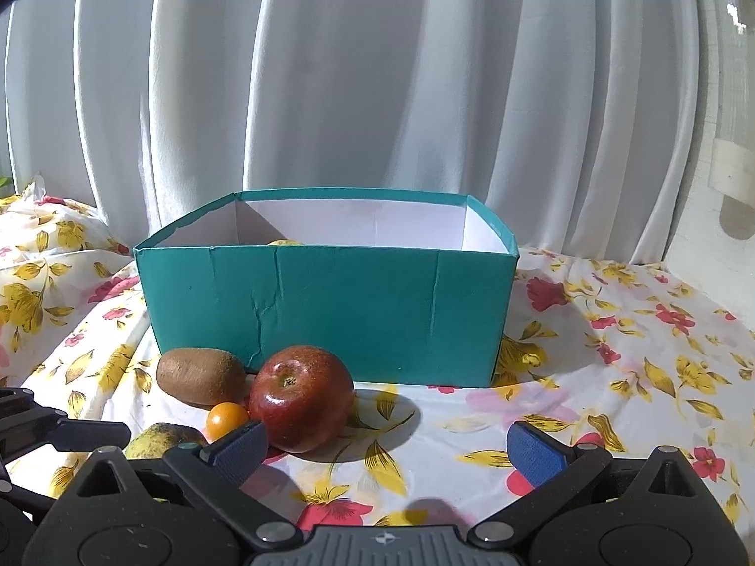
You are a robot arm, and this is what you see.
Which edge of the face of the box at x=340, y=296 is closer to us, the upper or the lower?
upper
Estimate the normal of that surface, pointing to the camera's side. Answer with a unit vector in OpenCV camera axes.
(-0.05, 0.42, -0.91)
